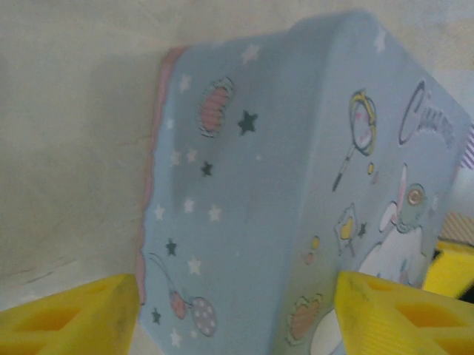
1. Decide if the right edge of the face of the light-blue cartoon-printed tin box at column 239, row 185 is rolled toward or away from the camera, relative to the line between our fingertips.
toward the camera
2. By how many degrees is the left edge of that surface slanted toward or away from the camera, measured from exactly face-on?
away from the camera by 41 degrees
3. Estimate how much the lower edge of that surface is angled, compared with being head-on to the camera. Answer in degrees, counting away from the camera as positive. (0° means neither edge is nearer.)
0
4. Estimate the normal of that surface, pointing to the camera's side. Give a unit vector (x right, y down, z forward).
[-0.67, -0.02, -0.75]
